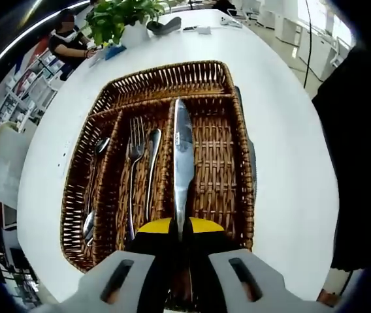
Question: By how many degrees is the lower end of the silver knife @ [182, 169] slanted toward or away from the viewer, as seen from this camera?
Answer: Toward the viewer by 17 degrees

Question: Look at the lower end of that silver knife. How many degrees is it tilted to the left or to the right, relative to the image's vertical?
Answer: To the left by 2 degrees

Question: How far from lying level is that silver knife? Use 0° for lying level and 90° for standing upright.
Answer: 5 degrees

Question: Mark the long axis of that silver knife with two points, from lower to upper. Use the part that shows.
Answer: [179, 240] and [184, 98]

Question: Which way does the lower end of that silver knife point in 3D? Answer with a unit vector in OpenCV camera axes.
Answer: x=-0.02, y=0.95, z=-0.32

